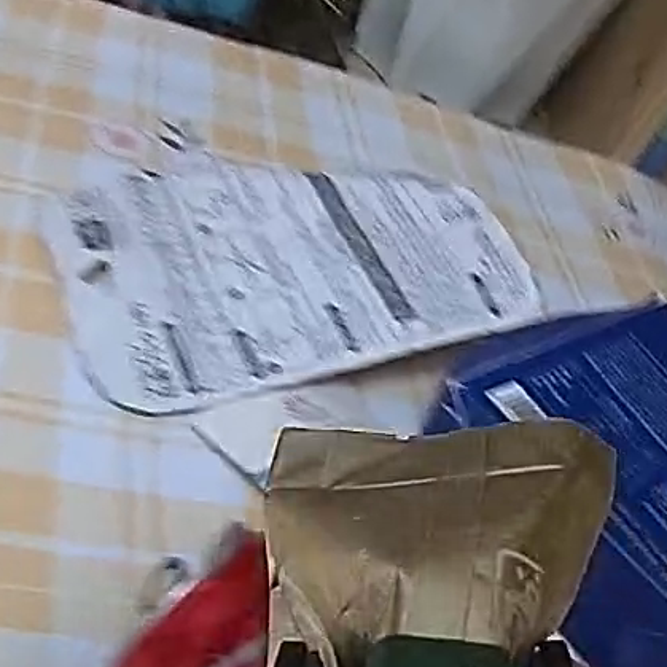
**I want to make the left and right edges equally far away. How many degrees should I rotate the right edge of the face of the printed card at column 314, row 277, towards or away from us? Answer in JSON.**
{"turn": "towards", "degrees": 9}

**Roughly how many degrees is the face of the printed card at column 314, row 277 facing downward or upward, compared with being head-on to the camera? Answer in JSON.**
{"direction": "up", "degrees": 44}

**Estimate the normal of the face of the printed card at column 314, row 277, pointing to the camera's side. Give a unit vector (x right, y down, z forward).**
x=0.12, y=-0.65, z=-0.75

